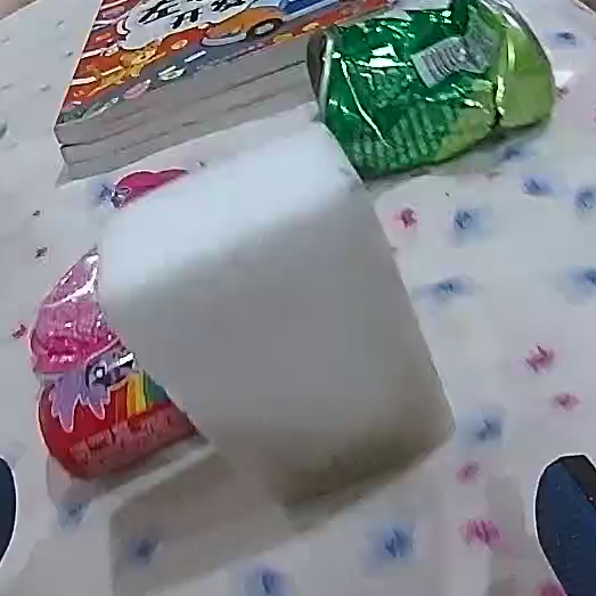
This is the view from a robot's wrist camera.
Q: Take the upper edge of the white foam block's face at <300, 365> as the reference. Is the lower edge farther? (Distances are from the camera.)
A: Yes.
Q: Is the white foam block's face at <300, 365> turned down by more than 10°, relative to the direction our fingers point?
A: Yes.
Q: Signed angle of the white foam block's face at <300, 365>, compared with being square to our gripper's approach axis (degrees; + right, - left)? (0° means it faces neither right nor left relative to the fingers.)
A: 9
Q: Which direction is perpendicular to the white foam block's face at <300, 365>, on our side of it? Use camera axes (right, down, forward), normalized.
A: x=0.17, y=0.64, z=-0.75
